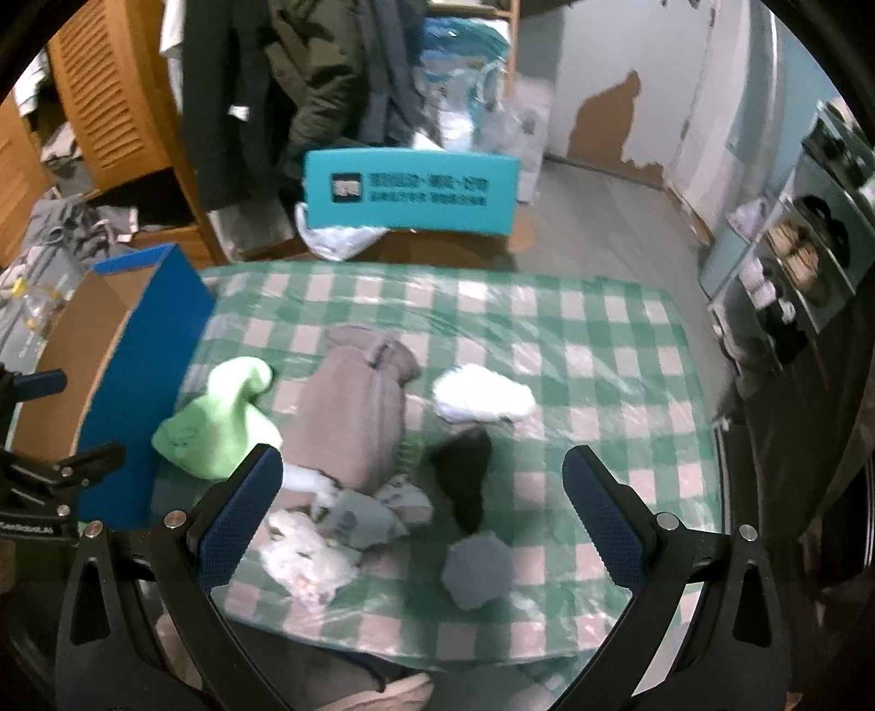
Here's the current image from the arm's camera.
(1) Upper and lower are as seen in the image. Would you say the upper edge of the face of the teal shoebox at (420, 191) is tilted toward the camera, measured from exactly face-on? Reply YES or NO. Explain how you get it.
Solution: Normal (right, down, forward): [0.00, 0.62, -0.78]
Result: YES
